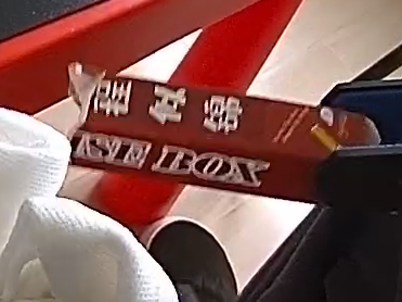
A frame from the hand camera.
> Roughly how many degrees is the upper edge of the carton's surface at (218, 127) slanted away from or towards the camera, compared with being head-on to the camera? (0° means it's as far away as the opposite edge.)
23° away.
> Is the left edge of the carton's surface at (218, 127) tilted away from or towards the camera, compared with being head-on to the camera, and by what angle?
7° towards.
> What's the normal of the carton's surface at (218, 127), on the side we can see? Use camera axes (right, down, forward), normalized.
x=0.09, y=-0.36, z=-0.93
